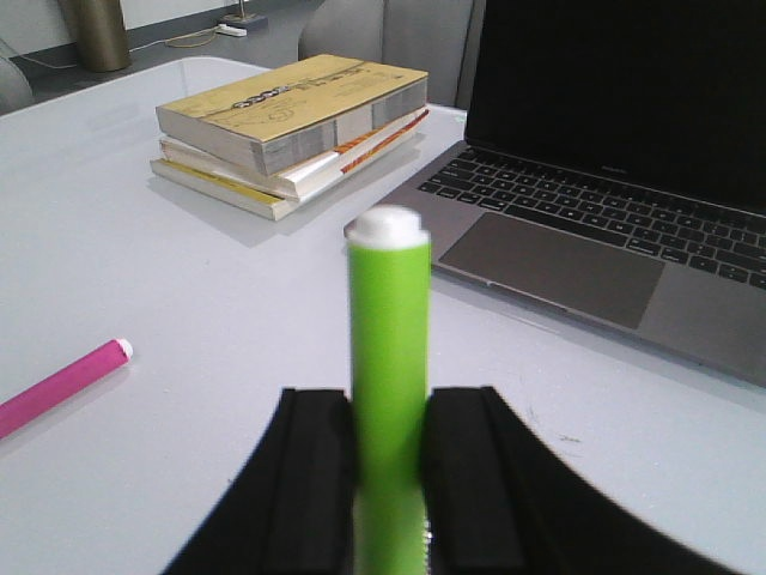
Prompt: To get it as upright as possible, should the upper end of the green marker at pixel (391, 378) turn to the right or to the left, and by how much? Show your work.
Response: Ends: upper (390, 205); lower (391, 574)
Axis, lower to upper (right, down, forward): x=-0.01, y=-0.94, z=-0.33
Up: x=-0.02, y=-0.79, z=-0.61
Result: 0°

